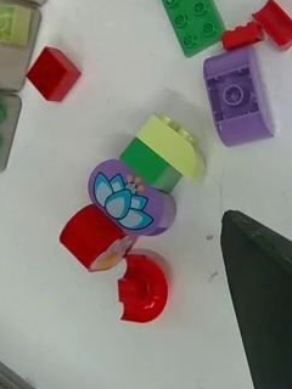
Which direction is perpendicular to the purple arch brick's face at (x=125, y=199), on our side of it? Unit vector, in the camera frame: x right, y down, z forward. [-0.30, -0.08, -0.95]
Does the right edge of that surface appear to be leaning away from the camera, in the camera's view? no
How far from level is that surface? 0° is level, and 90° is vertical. 15 degrees
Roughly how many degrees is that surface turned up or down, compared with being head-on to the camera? 4 degrees up
